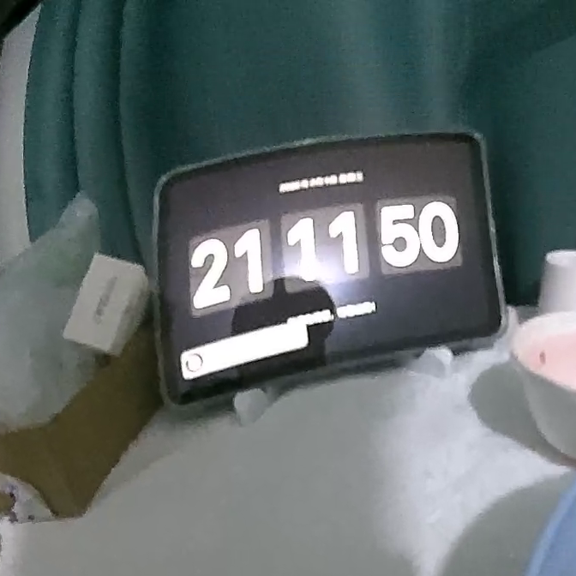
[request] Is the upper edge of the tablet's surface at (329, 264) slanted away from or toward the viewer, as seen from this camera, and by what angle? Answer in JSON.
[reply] {"direction": "away", "degrees": 17}
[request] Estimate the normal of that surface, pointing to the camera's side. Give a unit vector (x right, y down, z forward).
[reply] x=-0.04, y=-0.26, z=-0.96
